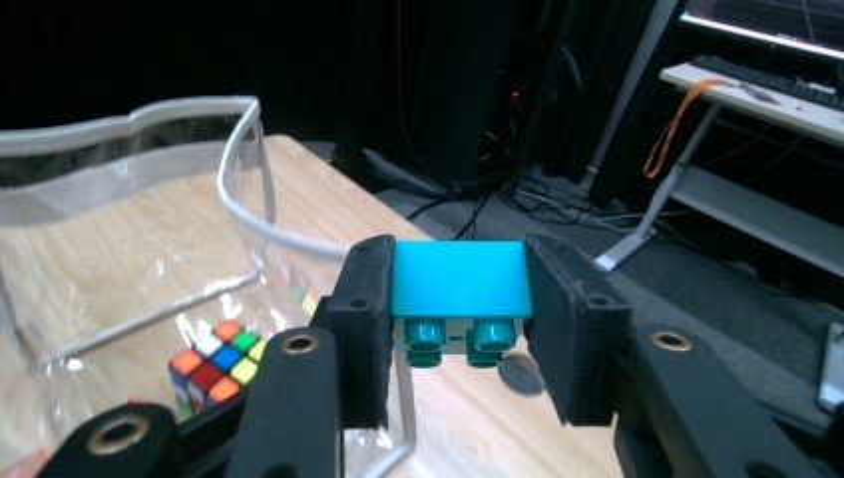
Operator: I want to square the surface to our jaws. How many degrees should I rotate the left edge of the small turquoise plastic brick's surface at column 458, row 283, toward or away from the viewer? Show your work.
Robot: Normal (right, down, forward): [0.04, -0.45, -0.89]
Line between the fingertips: [1.00, 0.01, 0.01]
Result: turn it away from the viewer by 2°
